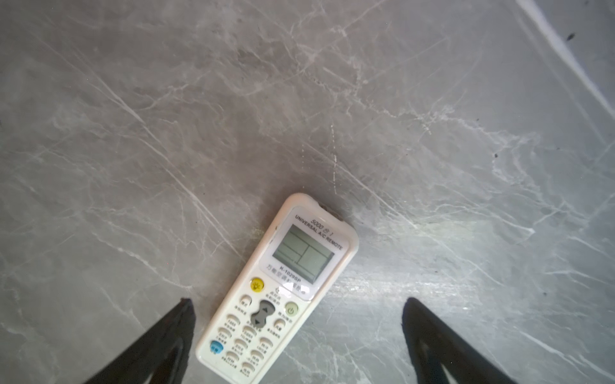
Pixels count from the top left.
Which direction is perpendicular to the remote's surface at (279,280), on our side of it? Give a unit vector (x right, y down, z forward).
x=-0.06, y=0.20, z=-0.98

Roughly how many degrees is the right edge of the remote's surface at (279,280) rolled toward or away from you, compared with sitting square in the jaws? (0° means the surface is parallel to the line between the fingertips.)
toward by 6 deg

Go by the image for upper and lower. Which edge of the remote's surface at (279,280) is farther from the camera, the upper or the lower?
lower

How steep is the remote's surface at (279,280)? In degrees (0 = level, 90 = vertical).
0 deg

